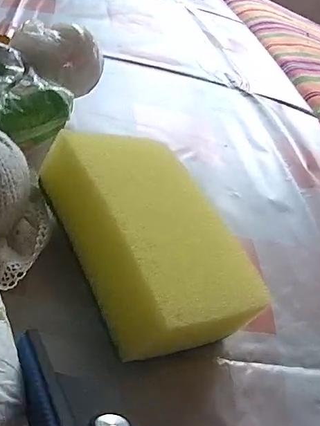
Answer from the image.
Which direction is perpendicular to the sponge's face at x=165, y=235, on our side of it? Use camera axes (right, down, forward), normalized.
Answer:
x=0.45, y=-0.67, z=-0.60
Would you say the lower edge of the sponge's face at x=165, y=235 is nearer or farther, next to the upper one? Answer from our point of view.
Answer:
Nearer.
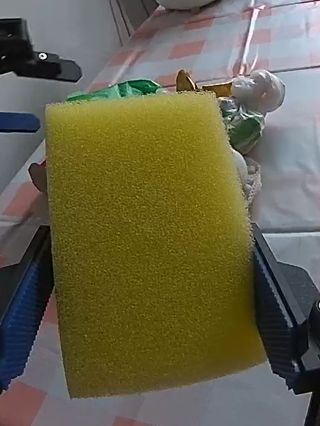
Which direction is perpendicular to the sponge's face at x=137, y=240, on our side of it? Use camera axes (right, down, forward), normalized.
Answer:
x=0.08, y=-0.29, z=-0.96
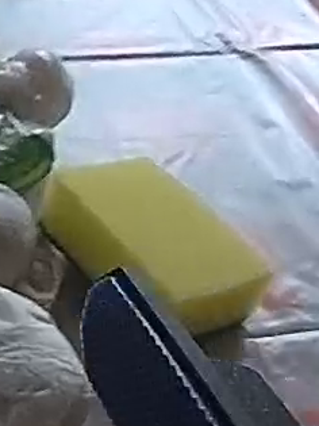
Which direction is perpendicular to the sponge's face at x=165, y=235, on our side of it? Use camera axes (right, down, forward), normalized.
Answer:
x=0.27, y=-0.79, z=-0.55
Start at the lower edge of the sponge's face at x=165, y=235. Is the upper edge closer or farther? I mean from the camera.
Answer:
Farther.
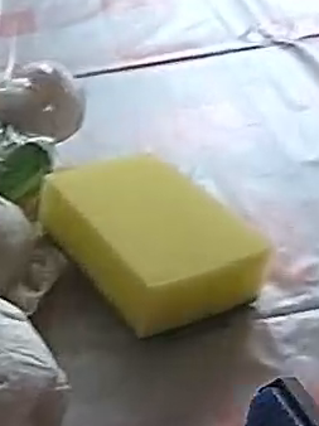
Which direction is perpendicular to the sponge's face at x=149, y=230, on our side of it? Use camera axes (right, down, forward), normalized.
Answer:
x=0.05, y=-0.83, z=-0.56
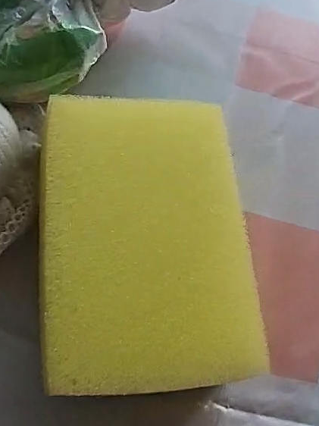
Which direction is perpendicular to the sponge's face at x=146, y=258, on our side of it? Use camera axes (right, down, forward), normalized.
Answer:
x=0.15, y=-0.35, z=-0.92
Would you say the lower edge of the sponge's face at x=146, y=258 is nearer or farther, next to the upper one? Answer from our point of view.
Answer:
Nearer.
